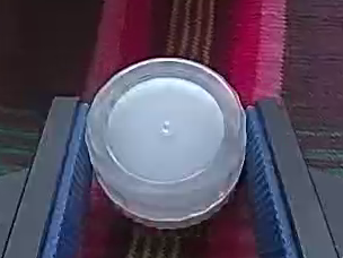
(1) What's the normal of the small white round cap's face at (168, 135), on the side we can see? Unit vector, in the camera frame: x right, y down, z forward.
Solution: [-0.05, -0.34, -0.94]
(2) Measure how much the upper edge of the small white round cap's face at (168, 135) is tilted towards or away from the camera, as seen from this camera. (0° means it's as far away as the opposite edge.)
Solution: 19° away from the camera
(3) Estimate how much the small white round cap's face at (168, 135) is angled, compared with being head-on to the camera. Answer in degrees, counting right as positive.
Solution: -3
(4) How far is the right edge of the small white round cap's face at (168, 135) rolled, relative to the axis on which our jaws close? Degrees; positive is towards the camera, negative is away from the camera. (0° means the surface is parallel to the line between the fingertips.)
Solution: 4
